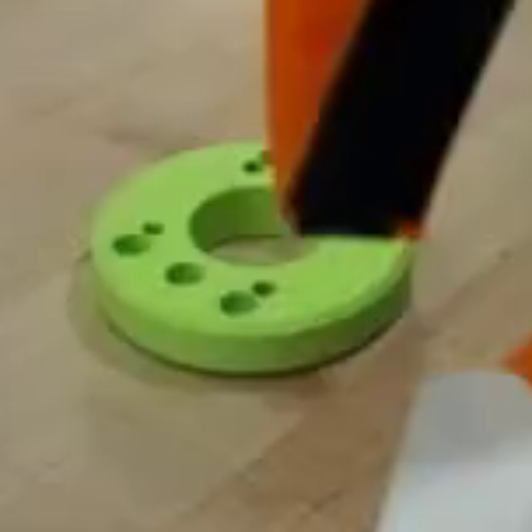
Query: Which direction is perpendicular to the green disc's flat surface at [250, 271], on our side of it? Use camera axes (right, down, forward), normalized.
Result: x=-0.02, y=-0.75, z=-0.66
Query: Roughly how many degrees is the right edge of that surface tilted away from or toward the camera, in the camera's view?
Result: 3 degrees toward
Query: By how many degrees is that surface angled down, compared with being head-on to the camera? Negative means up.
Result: -48
